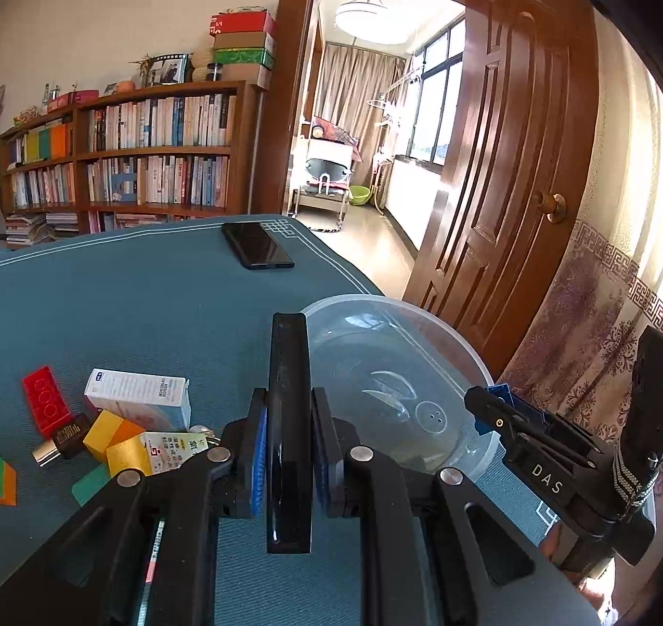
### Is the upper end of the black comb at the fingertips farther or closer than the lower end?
farther

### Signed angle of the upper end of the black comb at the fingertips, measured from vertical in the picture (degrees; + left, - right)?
1

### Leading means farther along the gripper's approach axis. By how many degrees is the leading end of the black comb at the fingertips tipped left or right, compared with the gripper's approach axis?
0 degrees

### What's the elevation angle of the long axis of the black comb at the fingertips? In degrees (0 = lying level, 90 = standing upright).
7 degrees

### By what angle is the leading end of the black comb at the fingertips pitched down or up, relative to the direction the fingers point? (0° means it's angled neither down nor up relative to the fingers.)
31 degrees up

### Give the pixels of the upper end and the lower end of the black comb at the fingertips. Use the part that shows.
(287, 312) and (291, 554)

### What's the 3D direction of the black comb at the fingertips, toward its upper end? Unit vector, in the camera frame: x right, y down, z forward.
x=-0.11, y=-0.70, z=0.70

